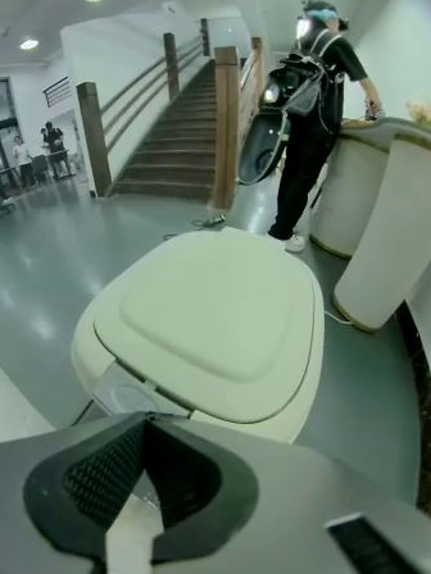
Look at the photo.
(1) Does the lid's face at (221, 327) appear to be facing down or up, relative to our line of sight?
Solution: Up.
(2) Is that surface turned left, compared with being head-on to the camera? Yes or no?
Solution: No.
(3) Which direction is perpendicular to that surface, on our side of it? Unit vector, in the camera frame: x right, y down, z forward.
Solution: x=0.13, y=-0.80, z=-0.59
